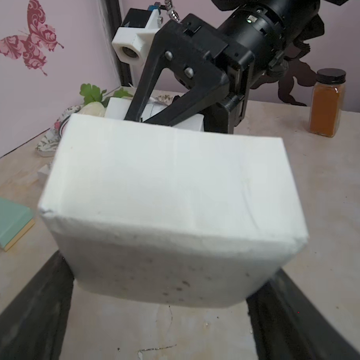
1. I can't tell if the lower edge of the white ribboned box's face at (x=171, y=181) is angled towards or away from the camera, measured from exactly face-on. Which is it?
towards the camera
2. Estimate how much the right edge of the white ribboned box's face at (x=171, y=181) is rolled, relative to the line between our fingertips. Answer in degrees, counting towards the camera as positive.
-1
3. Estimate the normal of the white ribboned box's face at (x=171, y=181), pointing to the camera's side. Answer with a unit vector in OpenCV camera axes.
[0.09, -0.45, -0.89]
